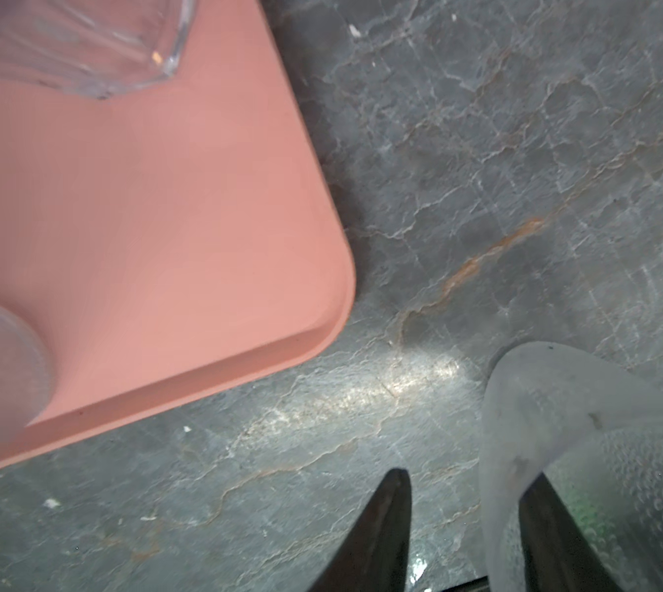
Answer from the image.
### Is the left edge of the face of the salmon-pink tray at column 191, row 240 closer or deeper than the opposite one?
Deeper.

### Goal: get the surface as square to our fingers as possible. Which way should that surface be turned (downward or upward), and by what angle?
Turn it 13° down.

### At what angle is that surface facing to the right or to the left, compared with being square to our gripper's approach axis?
4° right.

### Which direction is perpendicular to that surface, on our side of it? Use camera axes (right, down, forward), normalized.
x=-0.28, y=0.24, z=-0.93

